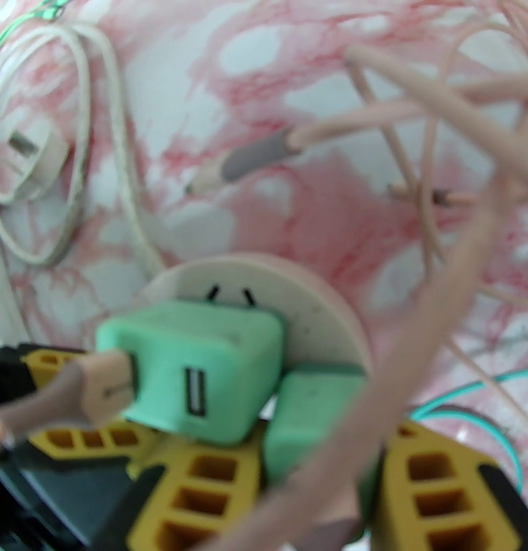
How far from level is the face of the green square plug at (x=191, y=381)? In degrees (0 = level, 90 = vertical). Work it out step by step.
Normal (right, down, forward): x=-0.25, y=0.04, z=-0.97
Up: x=-0.26, y=0.12, z=-0.96
Result: 5°.
